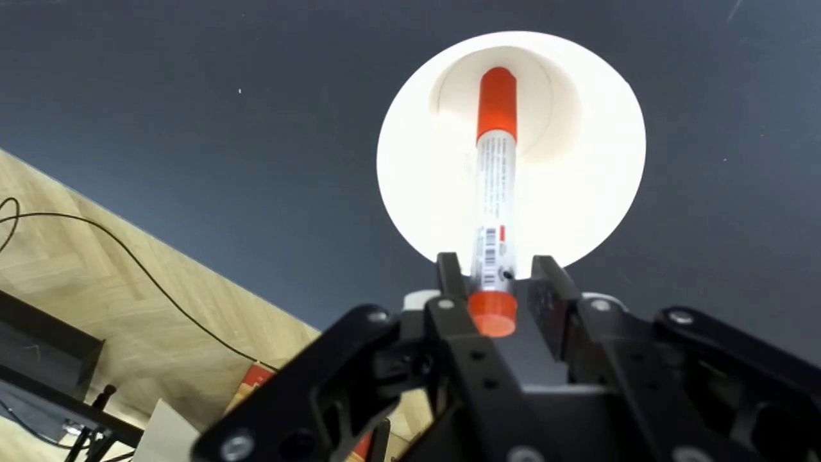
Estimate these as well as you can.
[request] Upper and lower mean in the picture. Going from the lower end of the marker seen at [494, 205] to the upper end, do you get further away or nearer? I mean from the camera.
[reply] Further away
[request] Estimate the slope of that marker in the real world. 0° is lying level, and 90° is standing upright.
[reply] 60°
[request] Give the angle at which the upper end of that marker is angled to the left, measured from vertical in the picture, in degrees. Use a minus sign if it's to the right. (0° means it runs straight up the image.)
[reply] -1
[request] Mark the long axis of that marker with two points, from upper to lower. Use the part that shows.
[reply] [496, 67] and [492, 337]
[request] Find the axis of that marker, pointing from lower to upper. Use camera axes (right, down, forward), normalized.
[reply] [0.11, -0.84, 0.54]
